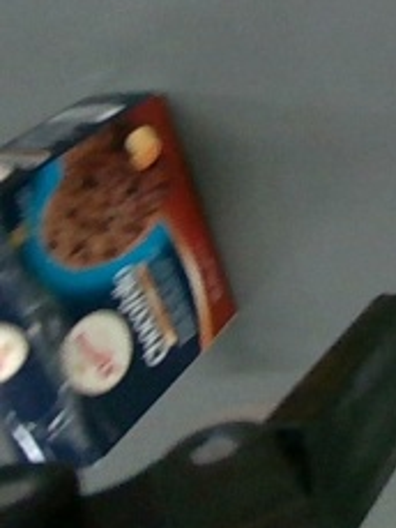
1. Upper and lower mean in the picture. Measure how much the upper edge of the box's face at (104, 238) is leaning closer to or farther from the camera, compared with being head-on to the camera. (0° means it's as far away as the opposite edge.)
3° closer to the camera
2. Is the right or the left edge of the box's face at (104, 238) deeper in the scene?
the right edge
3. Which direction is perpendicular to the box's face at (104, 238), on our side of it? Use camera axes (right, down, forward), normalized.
(0.76, 0.04, -0.65)
